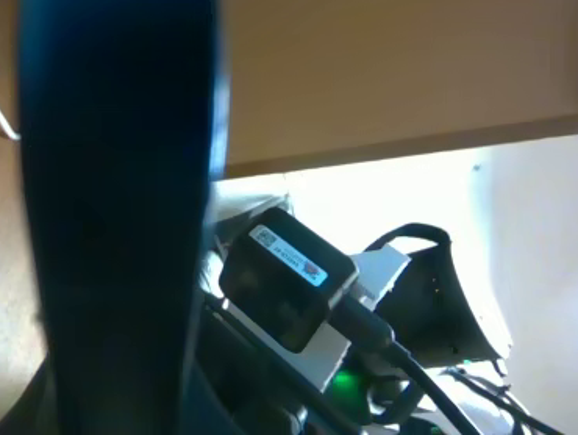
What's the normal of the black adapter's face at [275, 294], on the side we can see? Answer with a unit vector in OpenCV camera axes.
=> x=-0.52, y=0.37, z=-0.77
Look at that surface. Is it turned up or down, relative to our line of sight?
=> Down
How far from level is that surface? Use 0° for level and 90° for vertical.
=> 57 deg
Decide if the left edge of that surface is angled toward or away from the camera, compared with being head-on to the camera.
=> Away from the camera
